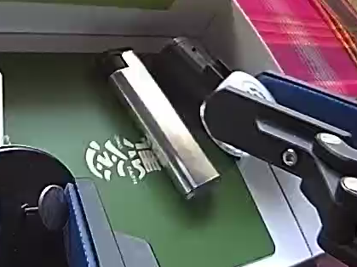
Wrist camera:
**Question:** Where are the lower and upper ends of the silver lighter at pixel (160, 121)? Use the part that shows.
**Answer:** (204, 191) and (115, 52)

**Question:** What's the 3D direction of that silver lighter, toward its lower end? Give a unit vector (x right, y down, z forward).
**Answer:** (0.53, 0.81, -0.24)

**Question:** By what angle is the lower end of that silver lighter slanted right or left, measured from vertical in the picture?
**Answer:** 33 degrees right.

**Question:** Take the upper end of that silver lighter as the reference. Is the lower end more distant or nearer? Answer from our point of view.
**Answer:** Nearer.

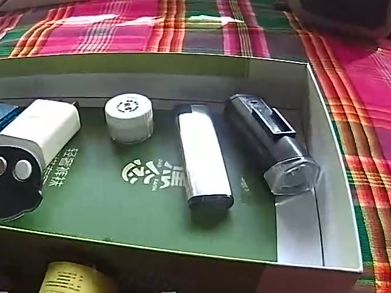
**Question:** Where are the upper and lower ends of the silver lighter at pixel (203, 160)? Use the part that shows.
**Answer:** (192, 107) and (212, 214)

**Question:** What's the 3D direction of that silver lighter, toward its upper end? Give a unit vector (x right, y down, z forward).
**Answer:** (-0.12, -0.65, 0.75)

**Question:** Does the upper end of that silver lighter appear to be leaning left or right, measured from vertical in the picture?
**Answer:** Left.

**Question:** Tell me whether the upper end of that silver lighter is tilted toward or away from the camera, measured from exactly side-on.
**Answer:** Away.

